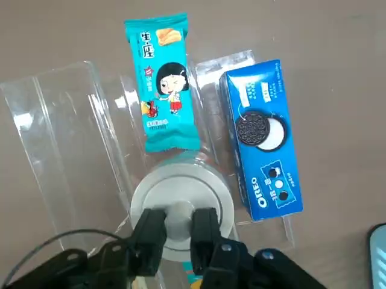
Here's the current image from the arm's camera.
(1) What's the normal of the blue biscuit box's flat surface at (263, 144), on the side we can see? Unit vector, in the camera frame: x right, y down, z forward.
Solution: [-0.03, 0.12, -0.99]
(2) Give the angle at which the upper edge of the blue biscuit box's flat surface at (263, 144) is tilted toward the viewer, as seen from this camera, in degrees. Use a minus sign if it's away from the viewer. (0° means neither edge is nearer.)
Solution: 7
